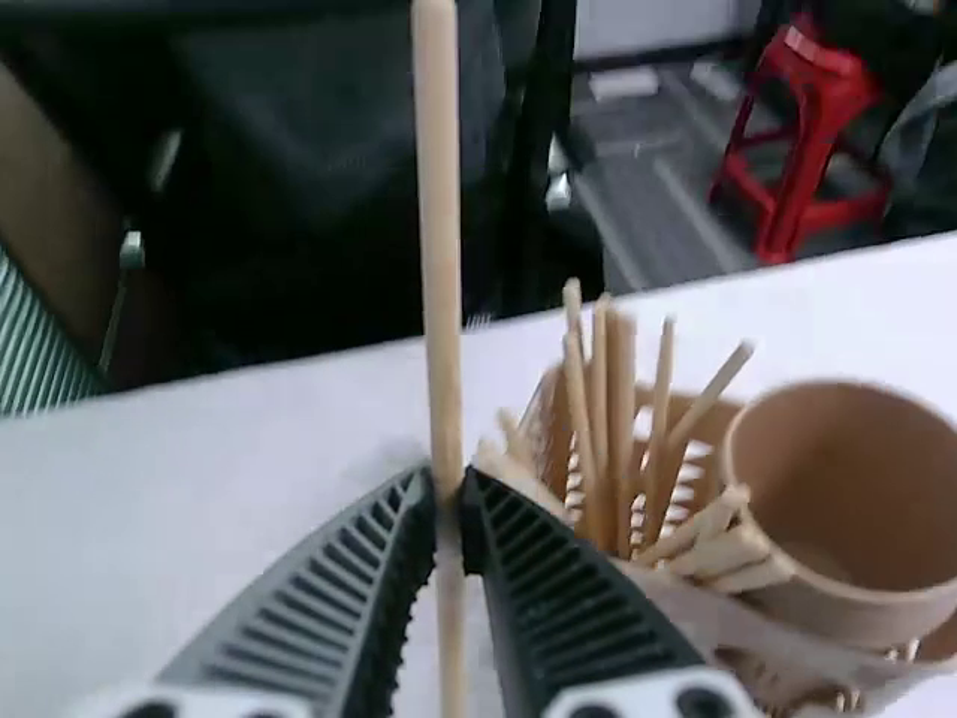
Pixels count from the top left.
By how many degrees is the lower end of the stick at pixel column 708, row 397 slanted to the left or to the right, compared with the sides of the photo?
to the left by 38°
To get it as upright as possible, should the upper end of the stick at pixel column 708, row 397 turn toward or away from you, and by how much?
turn it toward me by 10°
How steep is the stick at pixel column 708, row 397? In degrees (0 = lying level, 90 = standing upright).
71°
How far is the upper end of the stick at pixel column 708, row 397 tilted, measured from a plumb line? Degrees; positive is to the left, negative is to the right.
-17
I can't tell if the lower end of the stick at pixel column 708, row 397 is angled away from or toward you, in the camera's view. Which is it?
away from me
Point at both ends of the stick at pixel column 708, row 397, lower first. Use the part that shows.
column 668, row 447 and column 749, row 345
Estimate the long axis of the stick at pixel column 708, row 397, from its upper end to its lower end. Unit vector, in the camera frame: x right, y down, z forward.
(-0.26, 0.67, 0.70)
